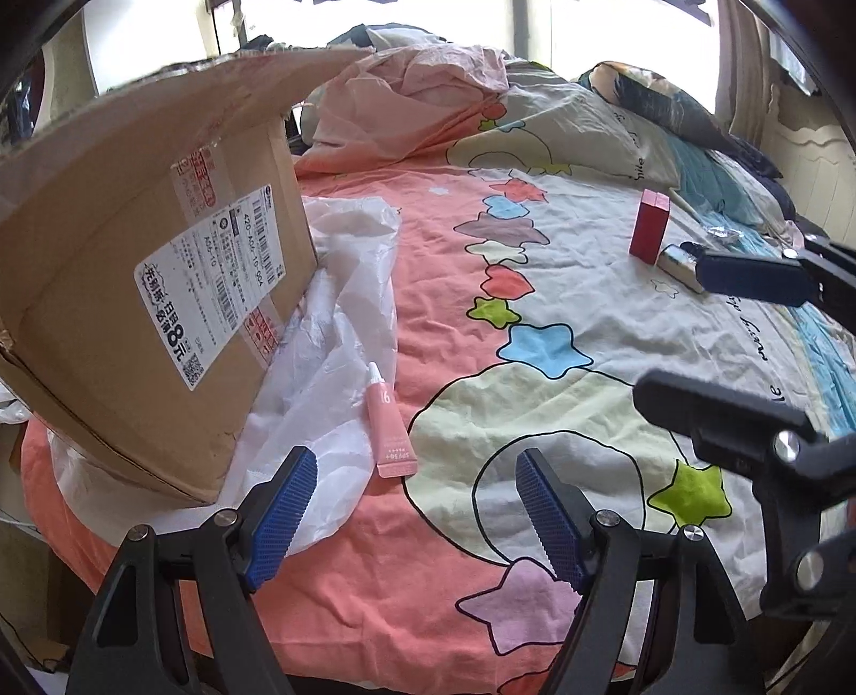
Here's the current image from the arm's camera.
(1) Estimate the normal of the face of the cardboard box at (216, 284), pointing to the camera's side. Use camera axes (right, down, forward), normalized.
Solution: [0.99, 0.10, -0.06]
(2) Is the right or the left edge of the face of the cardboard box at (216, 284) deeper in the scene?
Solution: The right edge
